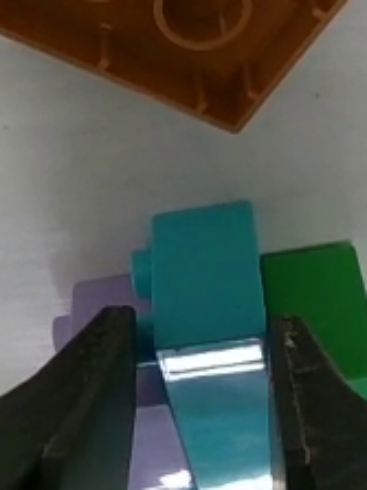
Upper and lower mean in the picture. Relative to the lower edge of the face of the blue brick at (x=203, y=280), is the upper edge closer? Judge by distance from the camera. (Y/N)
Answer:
N
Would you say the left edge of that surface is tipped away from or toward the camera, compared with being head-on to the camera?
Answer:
away
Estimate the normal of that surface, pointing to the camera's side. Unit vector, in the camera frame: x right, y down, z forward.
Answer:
x=-0.15, y=-0.65, z=-0.75
